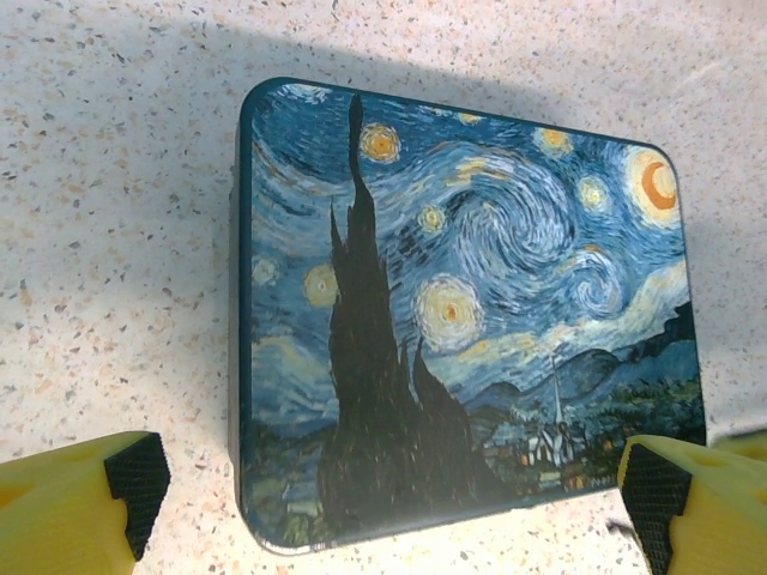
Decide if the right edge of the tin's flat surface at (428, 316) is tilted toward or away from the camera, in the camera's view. Away.
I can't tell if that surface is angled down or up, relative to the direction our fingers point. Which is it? Up.
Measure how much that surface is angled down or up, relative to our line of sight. Up by 5°.
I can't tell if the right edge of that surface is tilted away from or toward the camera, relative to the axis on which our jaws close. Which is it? Away.
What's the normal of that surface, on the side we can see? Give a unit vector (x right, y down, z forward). x=0.38, y=-0.13, z=-0.92
